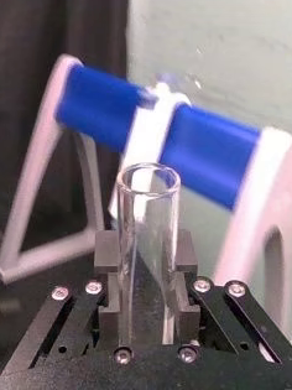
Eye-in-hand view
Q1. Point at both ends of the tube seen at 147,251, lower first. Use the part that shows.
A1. 144,347 and 150,163

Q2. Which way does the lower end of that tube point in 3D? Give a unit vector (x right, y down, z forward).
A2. (-0.04, 0.94, 0.34)

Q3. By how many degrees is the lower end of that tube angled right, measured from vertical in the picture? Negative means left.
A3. -2

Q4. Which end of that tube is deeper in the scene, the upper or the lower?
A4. The lower end

